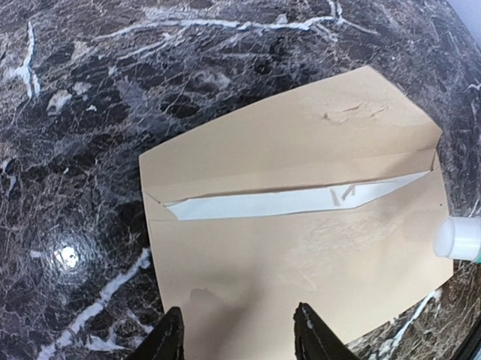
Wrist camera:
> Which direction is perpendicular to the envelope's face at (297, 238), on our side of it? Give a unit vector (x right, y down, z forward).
[0.23, -0.16, -0.96]
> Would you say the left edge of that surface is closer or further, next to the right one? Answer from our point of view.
closer
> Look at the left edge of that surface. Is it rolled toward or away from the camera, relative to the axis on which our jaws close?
toward the camera
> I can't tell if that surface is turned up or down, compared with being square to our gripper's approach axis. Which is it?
up
